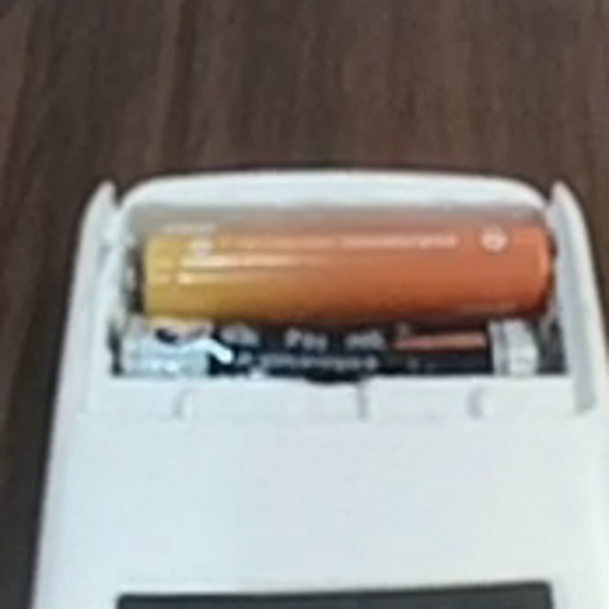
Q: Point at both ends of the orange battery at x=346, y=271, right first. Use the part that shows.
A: x=551, y=264 and x=141, y=278
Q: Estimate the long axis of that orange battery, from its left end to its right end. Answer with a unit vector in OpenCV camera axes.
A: (1.00, -0.04, 0.04)
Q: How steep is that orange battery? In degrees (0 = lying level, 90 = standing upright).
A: 1°
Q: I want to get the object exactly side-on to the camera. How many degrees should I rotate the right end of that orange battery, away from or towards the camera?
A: Turn it towards the camera by 5°
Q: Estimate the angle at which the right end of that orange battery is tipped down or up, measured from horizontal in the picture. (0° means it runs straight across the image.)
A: Up by 2°
